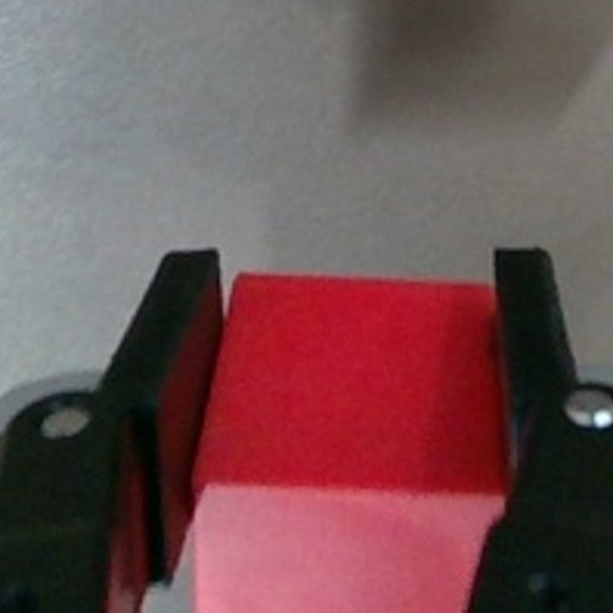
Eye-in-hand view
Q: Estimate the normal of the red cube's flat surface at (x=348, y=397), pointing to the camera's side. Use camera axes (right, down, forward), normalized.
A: x=-0.05, y=-0.74, z=-0.67
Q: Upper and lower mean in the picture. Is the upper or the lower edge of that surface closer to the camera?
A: The lower edge
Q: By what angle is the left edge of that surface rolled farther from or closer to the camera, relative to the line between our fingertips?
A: Closer to the camera by 1 degree
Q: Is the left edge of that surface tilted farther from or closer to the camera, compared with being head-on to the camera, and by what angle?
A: Farther from the camera by 3 degrees
